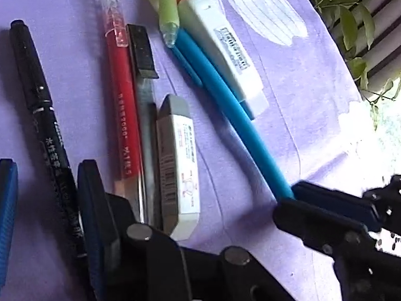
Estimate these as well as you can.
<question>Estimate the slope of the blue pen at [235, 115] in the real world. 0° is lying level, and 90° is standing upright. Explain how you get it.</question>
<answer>Ends: upper [173, 33]; lower [288, 203]
Axis, lower to upper (right, down, forward): x=-0.56, y=-0.83, z=-0.02
Up: x=0.53, y=-0.27, z=-0.80
Result: 3 degrees.</answer>
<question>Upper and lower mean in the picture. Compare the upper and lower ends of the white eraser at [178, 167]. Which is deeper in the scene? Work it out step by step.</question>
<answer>Ends: upper [172, 94]; lower [179, 240]
Axis, lower to upper (right, down, forward): x=-0.10, y=-0.97, z=0.21
Result: The upper end.</answer>
